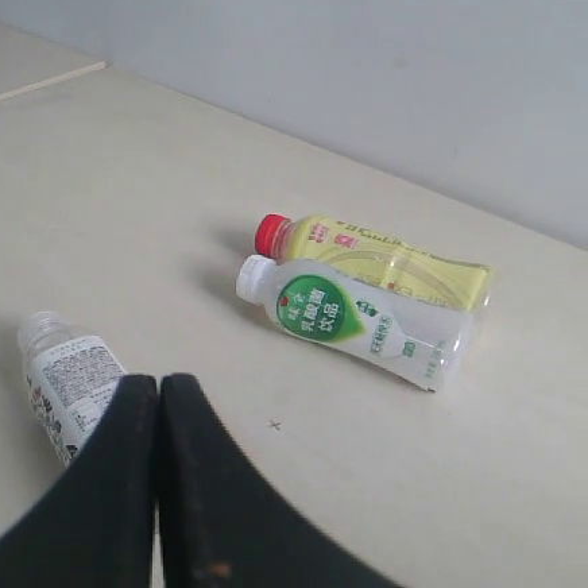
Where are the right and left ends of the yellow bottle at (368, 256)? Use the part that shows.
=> (489, 296) and (260, 221)
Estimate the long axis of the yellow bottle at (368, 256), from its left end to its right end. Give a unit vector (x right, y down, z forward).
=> (0.86, 0.33, -0.38)
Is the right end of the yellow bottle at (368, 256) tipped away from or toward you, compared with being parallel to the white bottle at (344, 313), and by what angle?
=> toward by 4 deg
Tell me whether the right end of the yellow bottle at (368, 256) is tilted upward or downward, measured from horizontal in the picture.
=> down
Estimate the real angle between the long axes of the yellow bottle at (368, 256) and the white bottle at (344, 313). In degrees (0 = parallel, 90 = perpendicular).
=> 4 deg
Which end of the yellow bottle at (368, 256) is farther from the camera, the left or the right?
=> left
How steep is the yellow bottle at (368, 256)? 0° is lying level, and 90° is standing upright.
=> 4 deg
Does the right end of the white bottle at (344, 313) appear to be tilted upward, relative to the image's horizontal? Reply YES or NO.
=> NO
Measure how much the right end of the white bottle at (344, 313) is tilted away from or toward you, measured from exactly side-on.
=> toward by 14 deg
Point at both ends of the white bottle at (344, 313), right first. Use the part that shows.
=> (460, 359) and (240, 271)
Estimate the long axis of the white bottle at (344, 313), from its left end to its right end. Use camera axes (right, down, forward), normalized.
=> (0.88, 0.35, -0.31)
